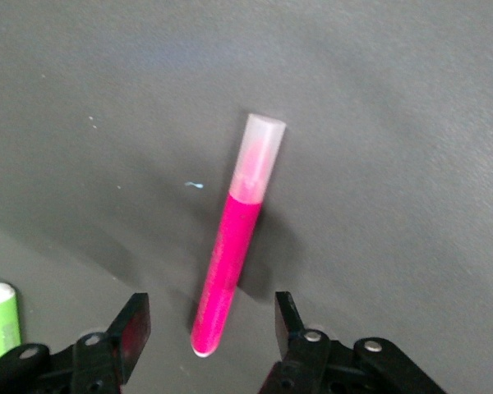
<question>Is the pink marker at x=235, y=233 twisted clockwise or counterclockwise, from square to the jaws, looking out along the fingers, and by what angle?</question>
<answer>clockwise by 16 deg</answer>
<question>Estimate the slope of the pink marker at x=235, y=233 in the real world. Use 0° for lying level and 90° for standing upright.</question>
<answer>4 deg</answer>
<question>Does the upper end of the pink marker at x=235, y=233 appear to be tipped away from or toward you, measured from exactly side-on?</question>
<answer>toward me</answer>
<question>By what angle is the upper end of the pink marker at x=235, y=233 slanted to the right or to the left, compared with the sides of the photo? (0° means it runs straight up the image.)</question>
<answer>to the right by 16 deg</answer>
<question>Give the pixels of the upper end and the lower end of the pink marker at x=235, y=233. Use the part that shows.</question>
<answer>x=268, y=117 and x=200, y=356</answer>
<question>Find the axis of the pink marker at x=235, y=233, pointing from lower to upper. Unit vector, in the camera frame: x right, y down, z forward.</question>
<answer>[0.26, -0.92, -0.31]</answer>
